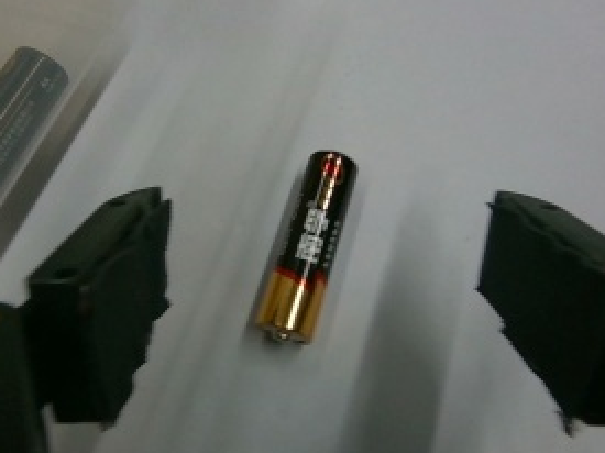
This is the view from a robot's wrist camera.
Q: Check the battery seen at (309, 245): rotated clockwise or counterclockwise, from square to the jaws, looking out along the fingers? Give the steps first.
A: Ends: upper (337, 152); lower (280, 341)
Axis, lower to upper (right, down, forward): x=0.28, y=-0.91, z=0.31
Fingers: x=-0.04, y=-0.34, z=0.94
Result: Clockwise.
